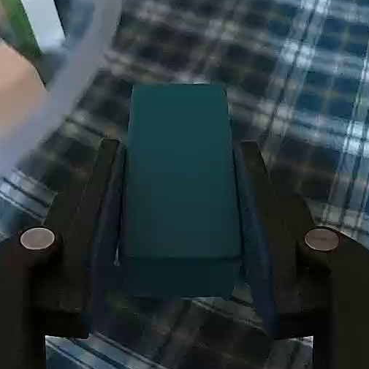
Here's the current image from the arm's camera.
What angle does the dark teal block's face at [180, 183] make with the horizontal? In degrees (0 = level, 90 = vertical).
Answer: 5°.
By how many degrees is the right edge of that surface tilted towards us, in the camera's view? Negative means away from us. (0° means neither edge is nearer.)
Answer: 2
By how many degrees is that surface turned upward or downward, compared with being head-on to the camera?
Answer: 32° up.
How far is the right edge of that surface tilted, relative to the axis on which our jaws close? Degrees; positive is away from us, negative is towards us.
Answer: -2
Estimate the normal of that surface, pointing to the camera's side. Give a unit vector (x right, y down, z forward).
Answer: [-0.02, -0.53, -0.85]
